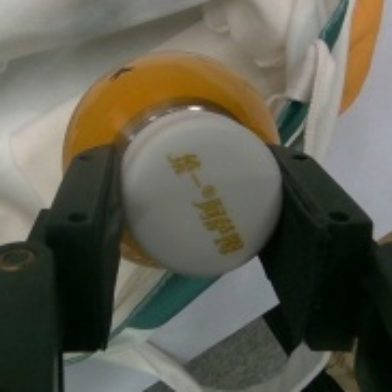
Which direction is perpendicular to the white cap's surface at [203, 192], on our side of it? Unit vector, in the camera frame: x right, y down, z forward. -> [0.11, 0.18, -0.98]
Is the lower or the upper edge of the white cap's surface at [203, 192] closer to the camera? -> the upper edge
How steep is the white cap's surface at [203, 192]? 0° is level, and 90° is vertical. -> 3 degrees
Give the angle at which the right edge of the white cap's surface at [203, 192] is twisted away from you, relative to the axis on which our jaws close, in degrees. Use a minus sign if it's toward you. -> 0
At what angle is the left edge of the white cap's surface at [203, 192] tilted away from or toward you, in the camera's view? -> 7 degrees toward me
